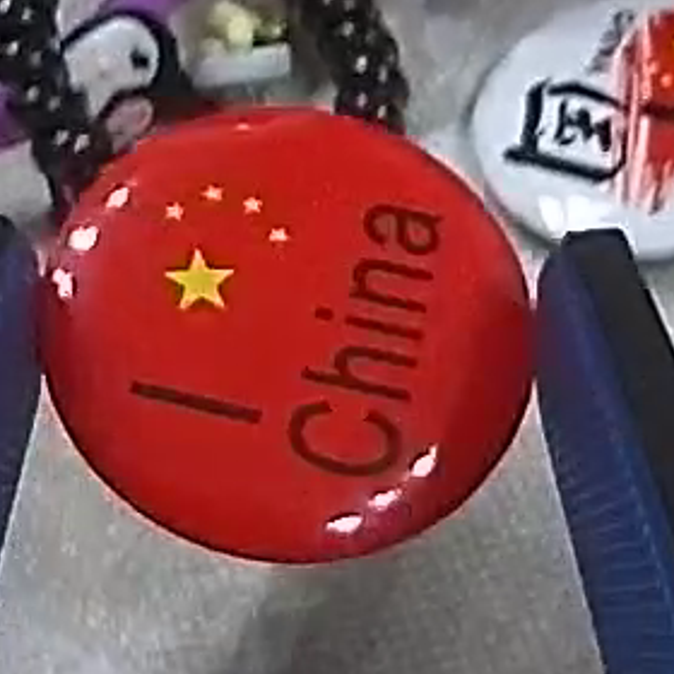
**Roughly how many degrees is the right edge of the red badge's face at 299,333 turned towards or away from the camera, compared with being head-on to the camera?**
3° away from the camera

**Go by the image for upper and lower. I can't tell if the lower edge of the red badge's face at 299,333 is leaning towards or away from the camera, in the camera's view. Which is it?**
towards the camera

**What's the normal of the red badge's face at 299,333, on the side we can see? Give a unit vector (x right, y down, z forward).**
x=0.06, y=-0.48, z=-0.88

